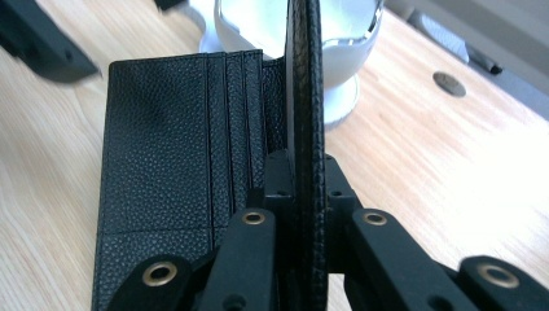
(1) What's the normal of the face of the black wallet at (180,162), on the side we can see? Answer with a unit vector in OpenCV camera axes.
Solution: [0.01, -0.20, -0.98]
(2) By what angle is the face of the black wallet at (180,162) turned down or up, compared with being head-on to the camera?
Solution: up by 11 degrees
